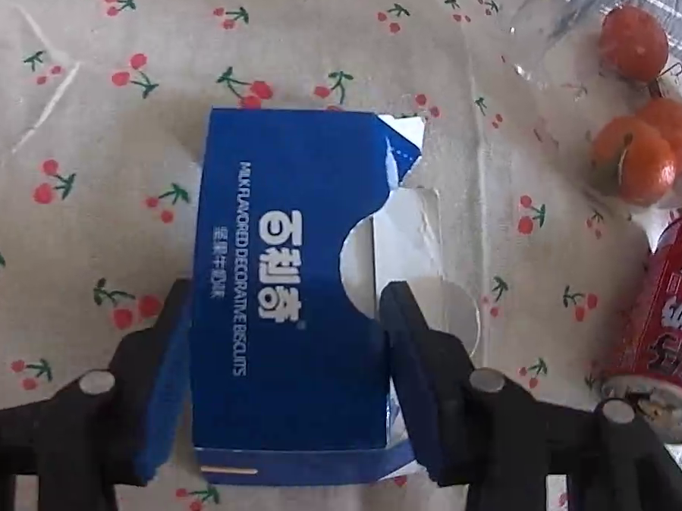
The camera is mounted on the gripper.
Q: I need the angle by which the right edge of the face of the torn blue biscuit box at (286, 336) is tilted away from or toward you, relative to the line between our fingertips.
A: away by 3 deg
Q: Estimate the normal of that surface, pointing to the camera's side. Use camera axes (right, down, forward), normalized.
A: [0.16, -0.20, -0.97]
